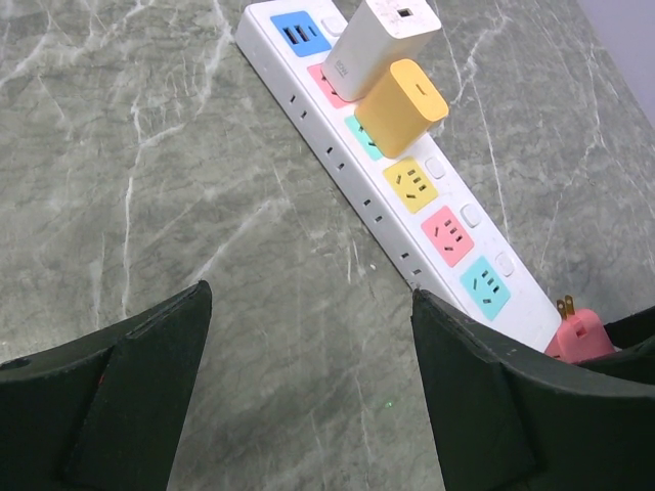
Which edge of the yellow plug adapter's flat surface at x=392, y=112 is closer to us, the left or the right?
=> right
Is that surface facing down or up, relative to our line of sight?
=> down
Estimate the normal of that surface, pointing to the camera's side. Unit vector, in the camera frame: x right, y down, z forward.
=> [-0.67, 0.46, -0.58]
